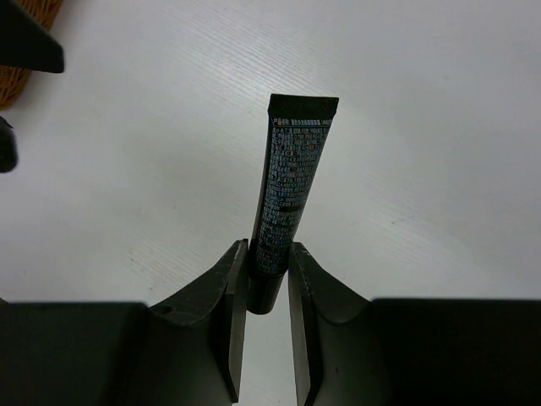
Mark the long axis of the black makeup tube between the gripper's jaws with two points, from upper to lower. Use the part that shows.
[308, 91] and [255, 313]

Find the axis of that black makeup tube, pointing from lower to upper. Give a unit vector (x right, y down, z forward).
[0.19, -0.86, -0.47]

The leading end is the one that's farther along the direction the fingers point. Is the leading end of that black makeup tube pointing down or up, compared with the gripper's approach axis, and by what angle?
Up by 69 degrees.

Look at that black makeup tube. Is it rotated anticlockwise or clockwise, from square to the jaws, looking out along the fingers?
Clockwise.

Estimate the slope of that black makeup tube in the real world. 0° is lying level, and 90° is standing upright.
26 degrees.

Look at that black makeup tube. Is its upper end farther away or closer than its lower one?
Closer.

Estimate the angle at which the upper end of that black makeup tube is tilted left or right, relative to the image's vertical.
Right by 13 degrees.

